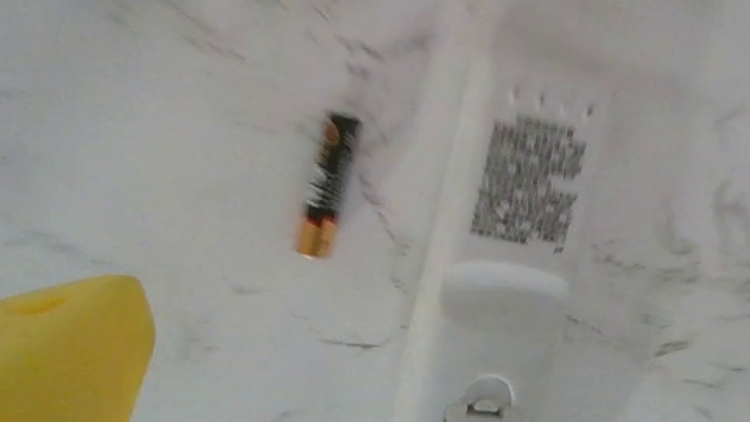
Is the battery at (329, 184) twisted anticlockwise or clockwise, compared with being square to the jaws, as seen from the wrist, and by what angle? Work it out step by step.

Ends: upper (344, 114); lower (313, 256)
Axis, lower to upper (right, down, forward): [0.21, -0.97, -0.16]
Fingers: [0.12, -0.61, 0.78]
Result: clockwise by 14°

